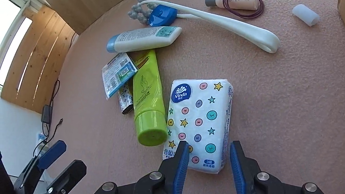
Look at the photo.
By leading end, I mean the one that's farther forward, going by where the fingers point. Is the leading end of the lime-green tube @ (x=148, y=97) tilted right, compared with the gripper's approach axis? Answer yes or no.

no

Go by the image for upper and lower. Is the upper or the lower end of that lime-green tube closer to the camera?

the lower end

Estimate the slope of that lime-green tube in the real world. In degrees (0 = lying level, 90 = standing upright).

15°

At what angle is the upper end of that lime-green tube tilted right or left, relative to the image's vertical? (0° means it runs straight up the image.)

left by 6°

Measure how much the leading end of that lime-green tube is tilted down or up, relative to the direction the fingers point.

up by 33°

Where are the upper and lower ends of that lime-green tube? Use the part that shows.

(x=145, y=49) and (x=154, y=145)

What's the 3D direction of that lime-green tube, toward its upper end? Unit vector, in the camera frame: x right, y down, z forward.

(-0.18, -0.67, 0.72)

